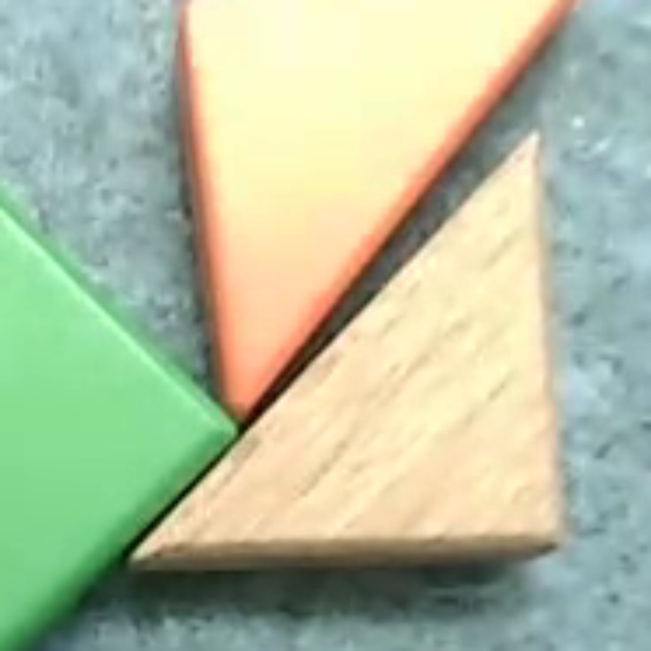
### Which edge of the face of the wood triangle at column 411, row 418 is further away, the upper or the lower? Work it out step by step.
Normal (right, down, forward): x=0.18, y=-0.32, z=-0.93
Result: the upper edge

